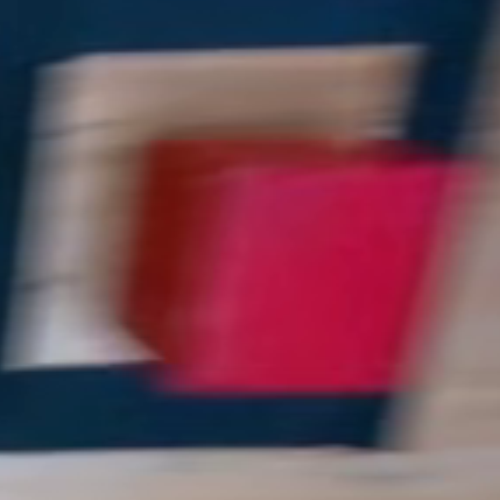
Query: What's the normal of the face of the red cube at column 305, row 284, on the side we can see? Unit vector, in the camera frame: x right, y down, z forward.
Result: (0.41, 0.24, -0.88)
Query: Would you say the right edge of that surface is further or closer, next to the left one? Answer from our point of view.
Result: Further
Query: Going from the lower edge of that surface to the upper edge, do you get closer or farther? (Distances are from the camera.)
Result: Closer
